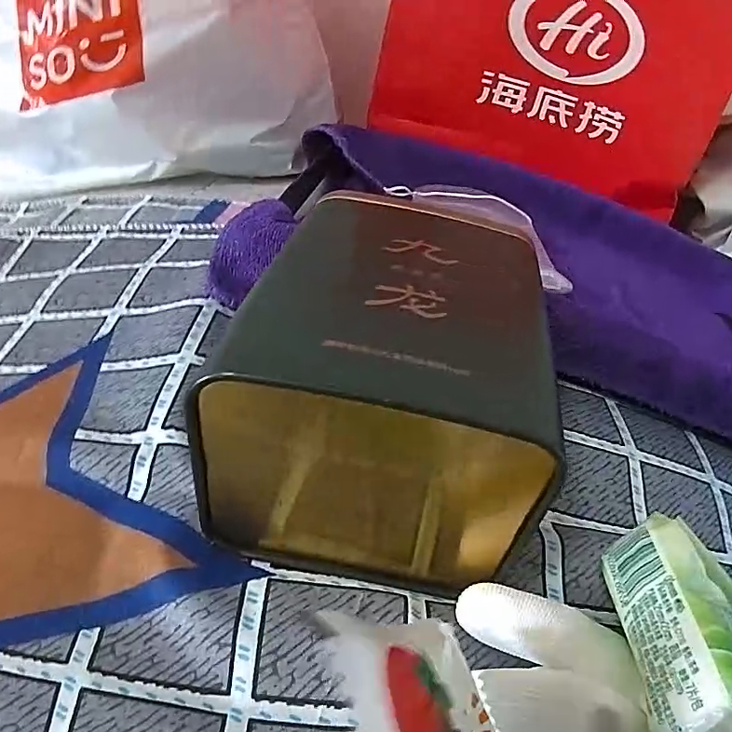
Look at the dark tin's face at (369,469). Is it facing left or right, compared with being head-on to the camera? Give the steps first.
Normal (right, down, forward): [-0.16, 0.58, -0.80]
Result: Left

